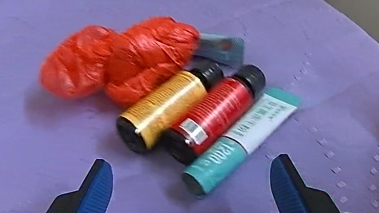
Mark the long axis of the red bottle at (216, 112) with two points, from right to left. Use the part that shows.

(260, 70) and (171, 154)

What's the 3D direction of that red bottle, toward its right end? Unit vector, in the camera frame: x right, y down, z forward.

x=0.65, y=-0.56, z=0.51

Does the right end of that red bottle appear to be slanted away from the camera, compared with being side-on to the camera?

yes

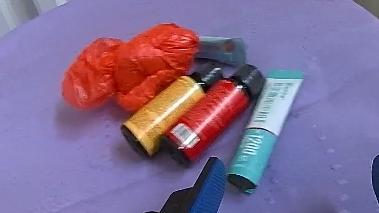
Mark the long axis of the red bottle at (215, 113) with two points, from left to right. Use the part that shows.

(171, 156) and (259, 70)

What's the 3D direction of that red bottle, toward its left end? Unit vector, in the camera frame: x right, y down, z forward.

x=-0.69, y=0.61, z=-0.38

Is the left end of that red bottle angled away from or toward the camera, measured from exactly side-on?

toward

